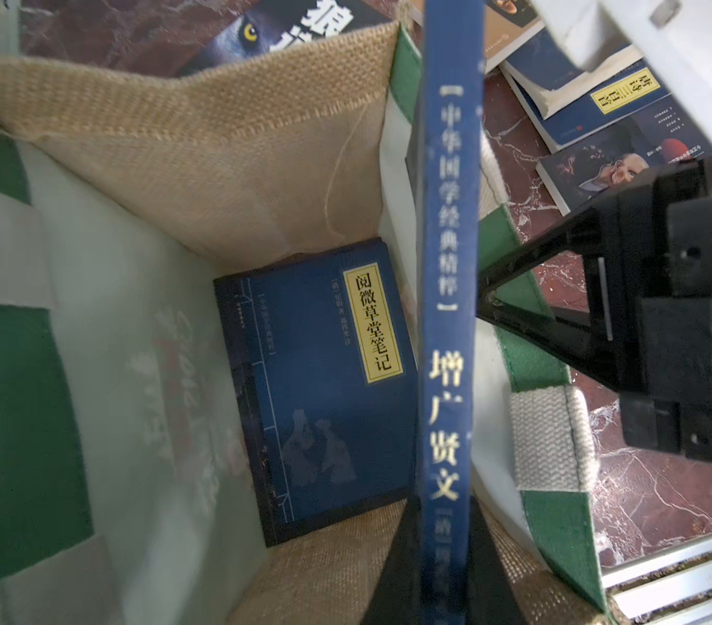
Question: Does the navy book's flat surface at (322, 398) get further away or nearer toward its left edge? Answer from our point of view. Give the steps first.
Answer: Normal (right, down, forward): x=-0.17, y=-0.16, z=-0.97
Result: Further away.

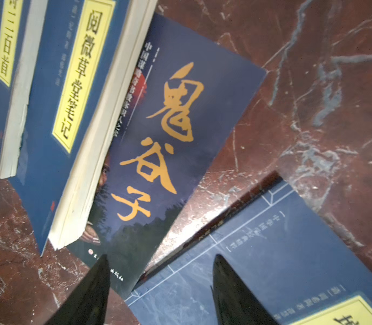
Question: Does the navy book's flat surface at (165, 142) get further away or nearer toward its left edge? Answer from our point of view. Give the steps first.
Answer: Normal (right, down, forward): x=-0.16, y=0.22, z=-0.96
Result: Further away.

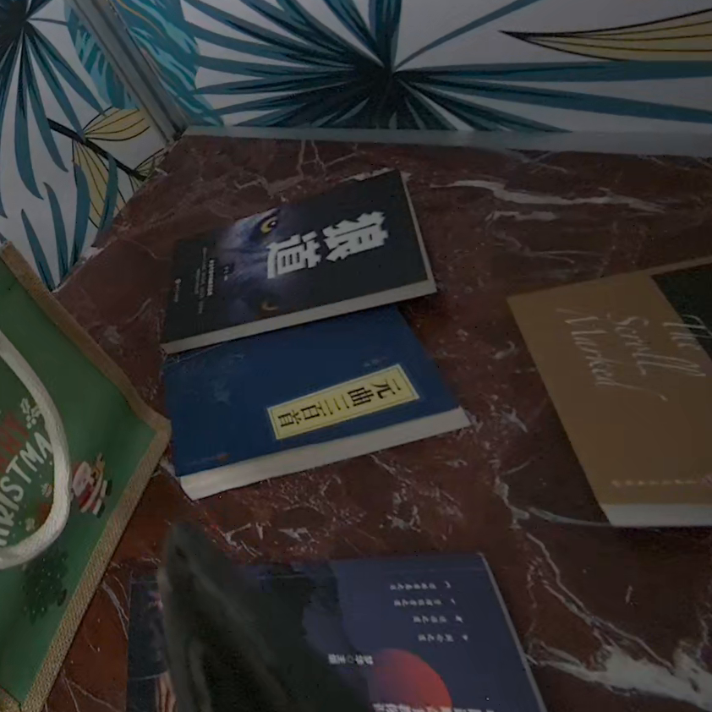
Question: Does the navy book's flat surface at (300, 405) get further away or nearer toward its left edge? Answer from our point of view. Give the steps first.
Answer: Normal (right, down, forward): x=-0.29, y=-0.63, z=-0.72
Result: Further away.

